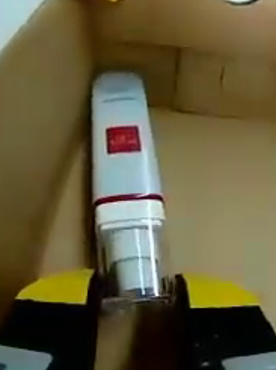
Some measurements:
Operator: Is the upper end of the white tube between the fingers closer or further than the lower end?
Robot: further
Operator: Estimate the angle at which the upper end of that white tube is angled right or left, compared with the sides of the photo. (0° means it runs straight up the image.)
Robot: left by 6°
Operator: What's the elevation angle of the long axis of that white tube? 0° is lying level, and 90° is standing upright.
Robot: 3°
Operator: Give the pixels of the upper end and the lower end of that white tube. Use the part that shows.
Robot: [114, 72] and [137, 301]
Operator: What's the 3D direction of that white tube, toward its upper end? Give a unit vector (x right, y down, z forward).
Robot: x=-0.11, y=-0.86, z=0.50
